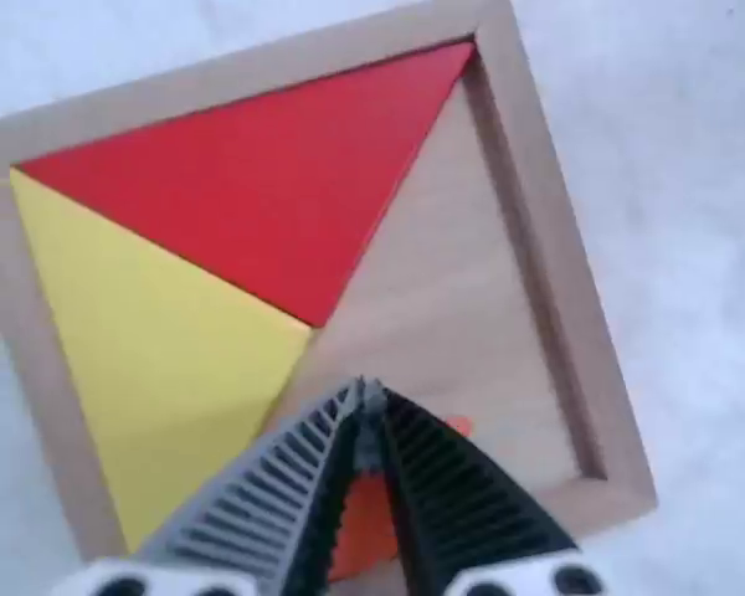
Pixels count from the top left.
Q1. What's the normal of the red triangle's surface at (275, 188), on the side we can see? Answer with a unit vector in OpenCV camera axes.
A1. (0.03, 0.00, -1.00)

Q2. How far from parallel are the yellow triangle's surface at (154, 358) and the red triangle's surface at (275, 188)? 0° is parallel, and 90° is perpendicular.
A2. 1°

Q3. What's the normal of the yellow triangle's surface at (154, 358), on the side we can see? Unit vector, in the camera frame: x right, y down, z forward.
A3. (0.03, 0.02, -1.00)

